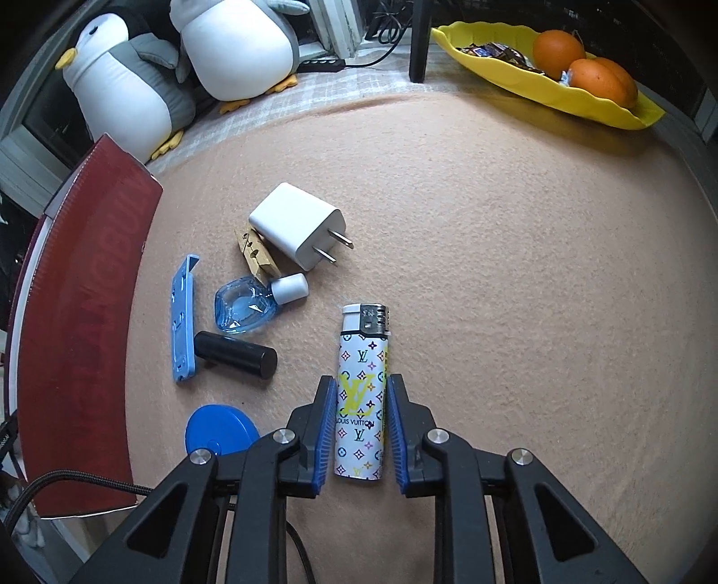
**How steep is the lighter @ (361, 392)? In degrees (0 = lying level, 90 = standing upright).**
2 degrees

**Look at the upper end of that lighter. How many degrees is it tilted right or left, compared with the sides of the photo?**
2 degrees right

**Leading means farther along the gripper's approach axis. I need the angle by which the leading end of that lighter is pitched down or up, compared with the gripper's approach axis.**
59 degrees up

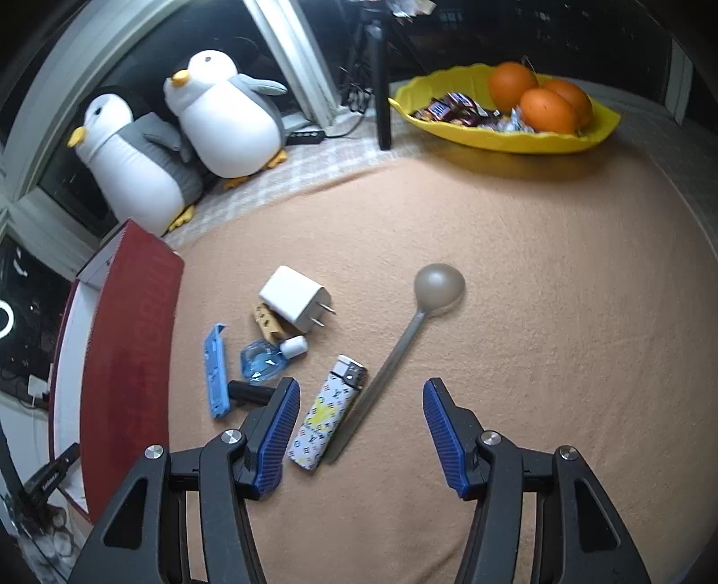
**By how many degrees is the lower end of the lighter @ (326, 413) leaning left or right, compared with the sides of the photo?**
29 degrees left

